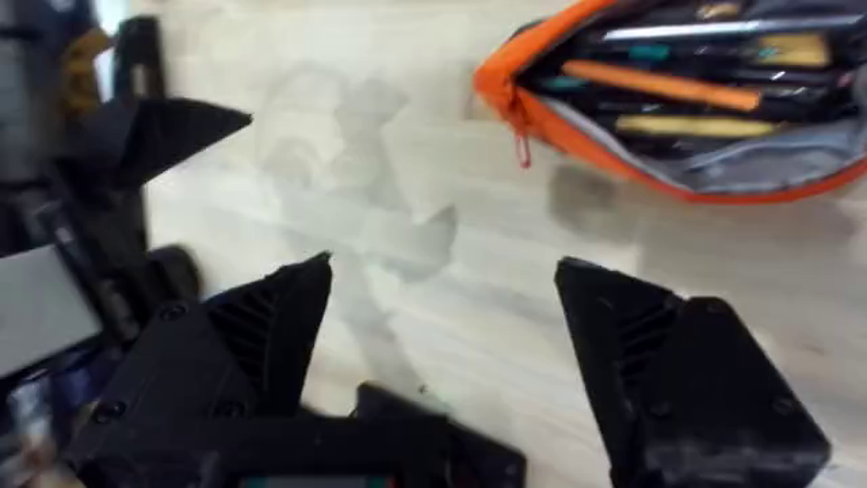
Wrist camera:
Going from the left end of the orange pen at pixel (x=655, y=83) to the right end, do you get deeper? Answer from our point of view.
no
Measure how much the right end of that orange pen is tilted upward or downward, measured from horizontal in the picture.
down by 12°
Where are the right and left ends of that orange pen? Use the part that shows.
(x=759, y=105) and (x=563, y=64)
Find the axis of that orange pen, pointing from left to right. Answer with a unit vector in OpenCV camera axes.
[0.79, 0.36, -0.49]
